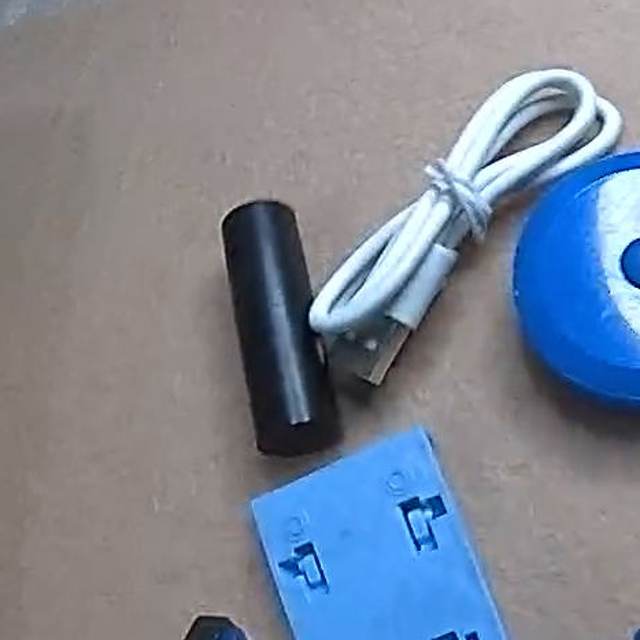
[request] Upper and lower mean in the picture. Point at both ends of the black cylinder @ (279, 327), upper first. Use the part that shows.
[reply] (256, 200) and (304, 454)
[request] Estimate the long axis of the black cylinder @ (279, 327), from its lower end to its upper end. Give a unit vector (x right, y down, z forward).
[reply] x=-0.19, y=-0.87, z=0.45
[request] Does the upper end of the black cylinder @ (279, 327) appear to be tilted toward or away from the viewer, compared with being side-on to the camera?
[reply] away from the viewer
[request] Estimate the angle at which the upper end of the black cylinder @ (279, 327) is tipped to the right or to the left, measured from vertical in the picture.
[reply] 11° to the left
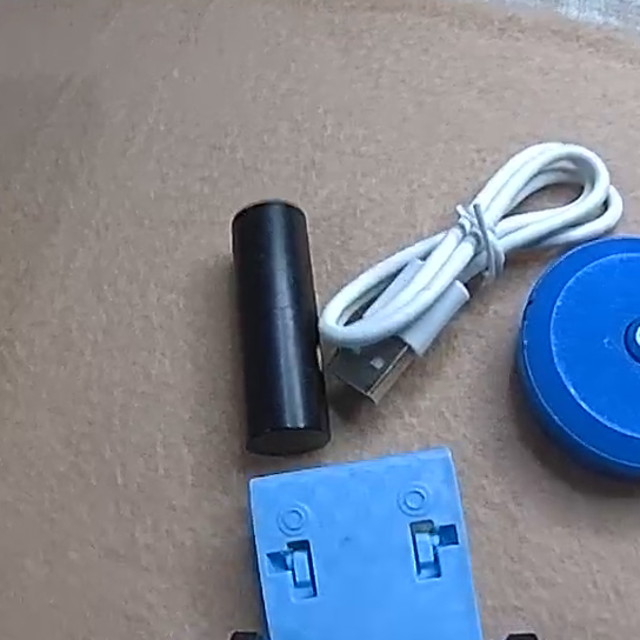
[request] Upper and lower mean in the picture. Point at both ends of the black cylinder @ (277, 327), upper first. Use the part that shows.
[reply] (271, 200) and (286, 455)
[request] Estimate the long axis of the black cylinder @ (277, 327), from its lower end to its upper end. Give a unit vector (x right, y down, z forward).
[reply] x=-0.07, y=-0.90, z=0.42
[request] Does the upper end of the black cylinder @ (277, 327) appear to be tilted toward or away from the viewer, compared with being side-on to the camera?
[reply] away from the viewer
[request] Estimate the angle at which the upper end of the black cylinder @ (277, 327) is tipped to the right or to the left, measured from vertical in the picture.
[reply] 3° to the left
